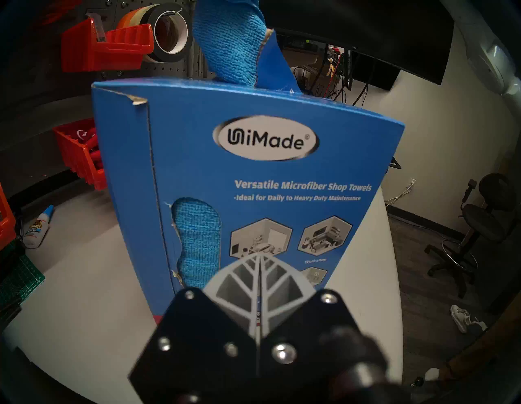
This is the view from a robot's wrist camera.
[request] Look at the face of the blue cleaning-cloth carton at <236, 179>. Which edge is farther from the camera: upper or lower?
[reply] lower
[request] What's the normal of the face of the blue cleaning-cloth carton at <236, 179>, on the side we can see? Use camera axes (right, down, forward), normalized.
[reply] (0.21, 0.53, -0.82)
